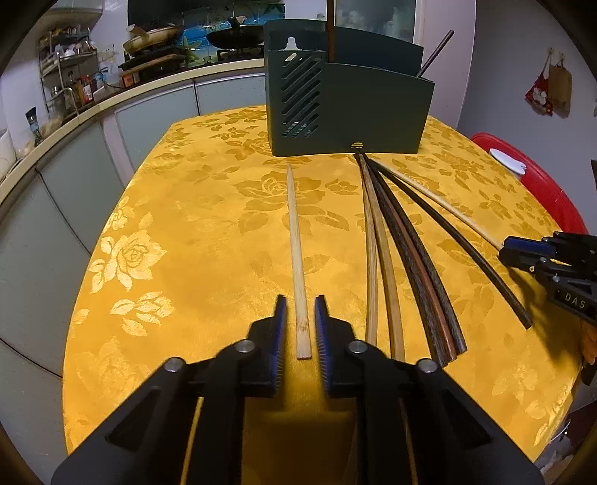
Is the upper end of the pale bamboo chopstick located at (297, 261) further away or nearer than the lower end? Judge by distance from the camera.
further away

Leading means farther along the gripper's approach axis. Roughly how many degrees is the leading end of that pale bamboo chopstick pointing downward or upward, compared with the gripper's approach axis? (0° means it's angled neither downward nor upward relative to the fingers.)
33 deg up

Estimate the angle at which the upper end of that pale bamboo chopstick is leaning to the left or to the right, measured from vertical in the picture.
5 deg left

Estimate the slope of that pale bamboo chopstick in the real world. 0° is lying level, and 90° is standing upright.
1 deg

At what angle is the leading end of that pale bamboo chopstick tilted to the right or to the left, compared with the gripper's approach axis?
4 deg left

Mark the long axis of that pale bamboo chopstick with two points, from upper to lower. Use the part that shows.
(288, 163) and (305, 359)

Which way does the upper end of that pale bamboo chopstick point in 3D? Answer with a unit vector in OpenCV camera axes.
(-0.07, -0.73, 0.68)

